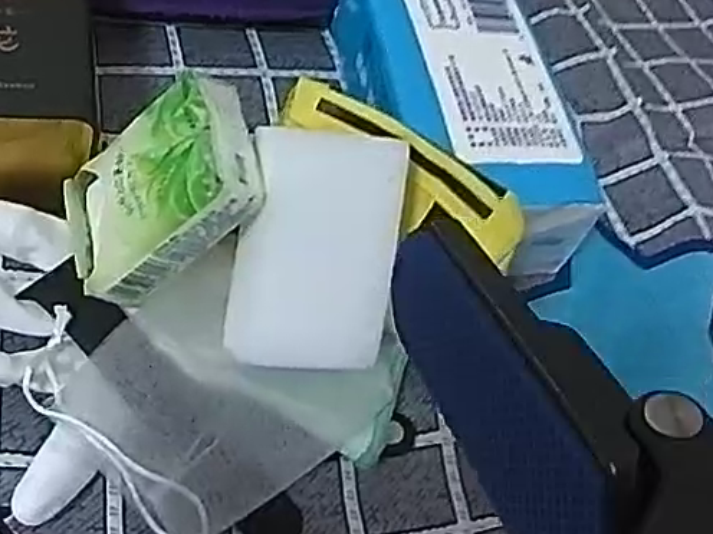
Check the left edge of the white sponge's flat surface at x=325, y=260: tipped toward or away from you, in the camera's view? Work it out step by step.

Normal (right, down, forward): [0.34, 0.09, -0.94]
Result: Toward me.

